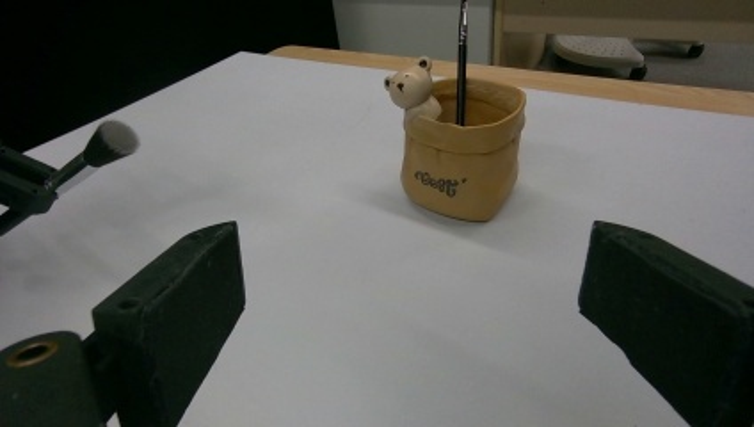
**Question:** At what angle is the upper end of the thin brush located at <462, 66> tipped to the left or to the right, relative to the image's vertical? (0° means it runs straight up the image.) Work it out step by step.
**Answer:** Ends: upper <464, 0>; lower <460, 125>
Result: Right by 2 degrees.

